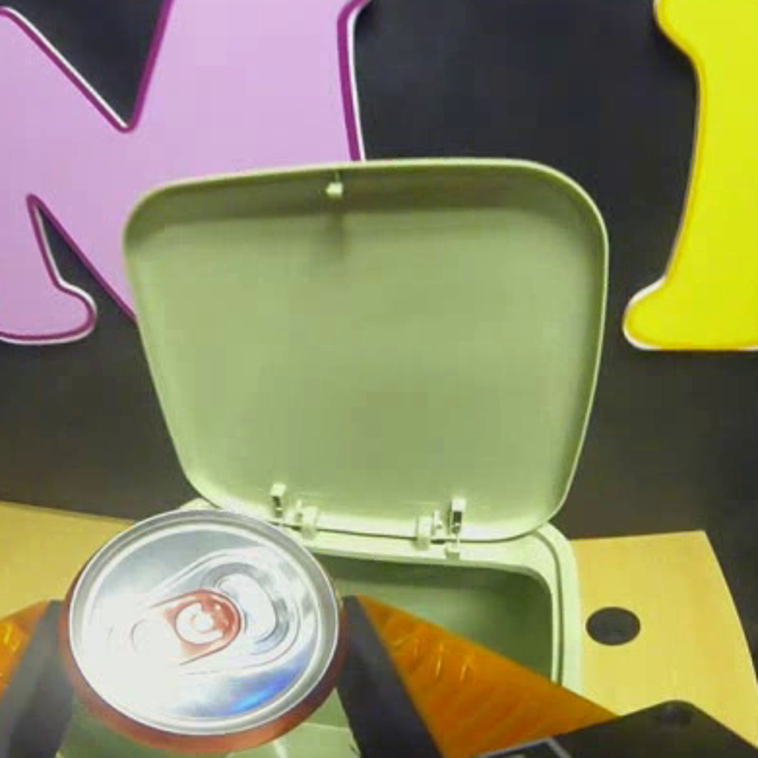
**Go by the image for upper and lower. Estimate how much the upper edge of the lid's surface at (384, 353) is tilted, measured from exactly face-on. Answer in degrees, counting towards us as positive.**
29

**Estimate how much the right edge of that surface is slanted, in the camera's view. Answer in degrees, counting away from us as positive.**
-10

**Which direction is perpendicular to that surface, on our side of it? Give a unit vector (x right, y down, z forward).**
(-0.17, 0.51, -0.84)

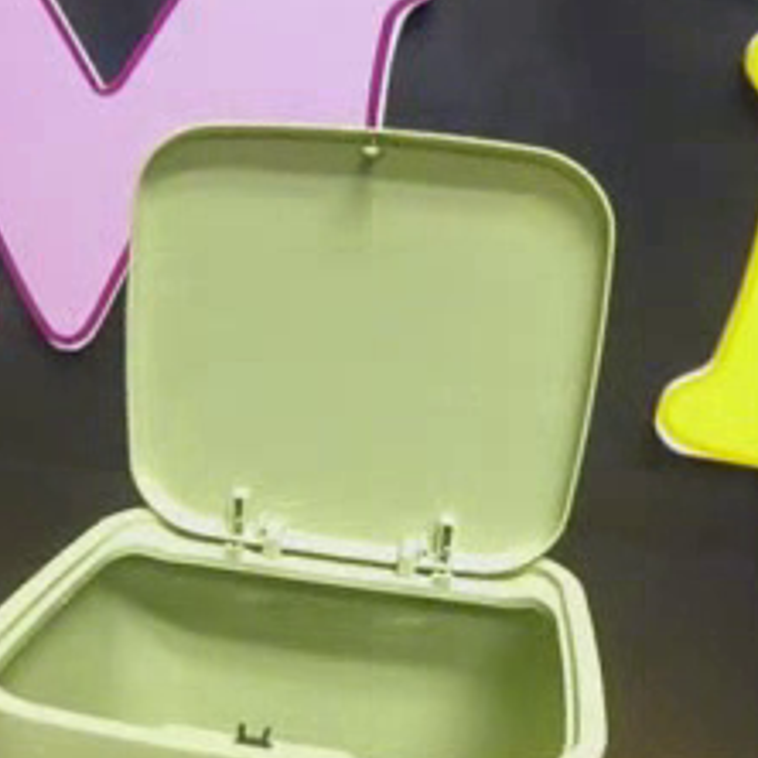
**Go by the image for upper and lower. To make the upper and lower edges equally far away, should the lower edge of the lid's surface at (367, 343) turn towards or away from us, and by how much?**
Turn it towards us by 10 degrees

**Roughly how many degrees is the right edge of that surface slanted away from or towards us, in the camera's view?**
Towards by 8 degrees

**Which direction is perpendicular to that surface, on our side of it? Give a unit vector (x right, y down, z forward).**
(-0.12, 0.21, -0.97)

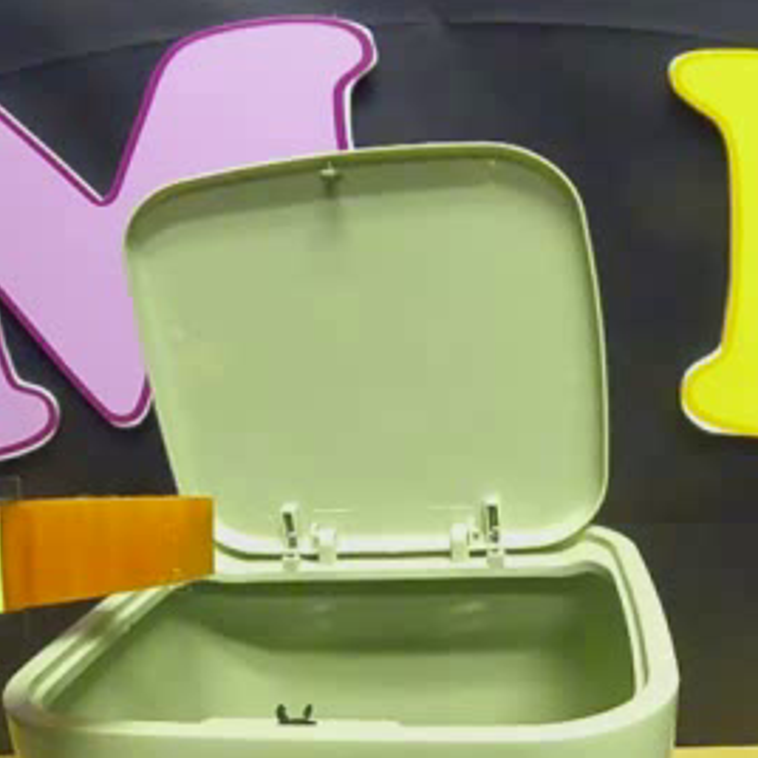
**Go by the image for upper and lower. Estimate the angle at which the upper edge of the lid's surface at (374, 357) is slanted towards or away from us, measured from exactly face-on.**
Towards by 7 degrees

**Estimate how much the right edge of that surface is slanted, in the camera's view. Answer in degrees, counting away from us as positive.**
-10

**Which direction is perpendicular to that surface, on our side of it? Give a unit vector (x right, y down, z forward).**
(-0.17, 0.14, -0.98)

